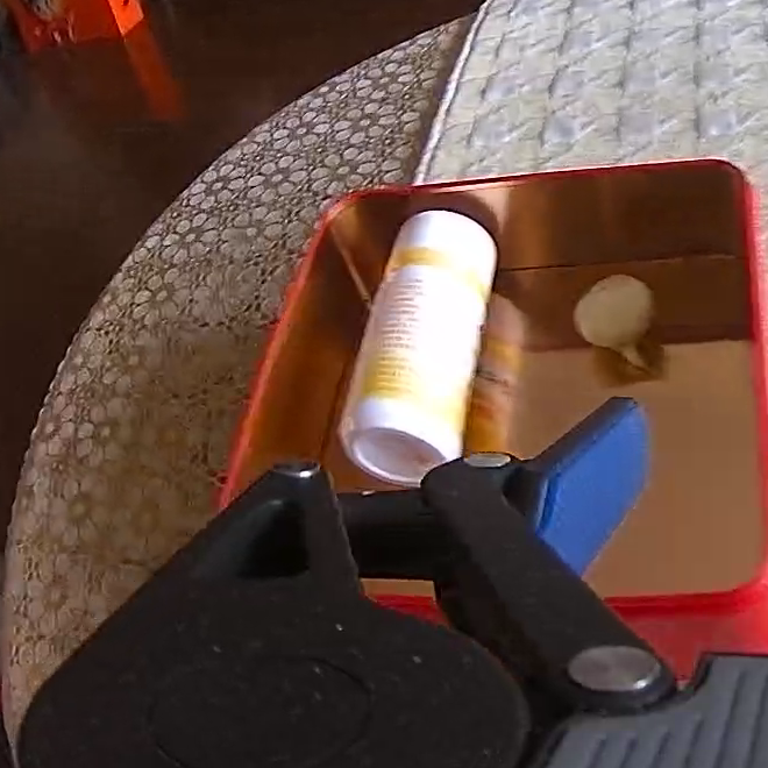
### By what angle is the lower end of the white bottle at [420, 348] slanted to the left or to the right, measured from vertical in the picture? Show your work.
Ends: lower [393, 485]; upper [454, 212]
Result: 12° to the left

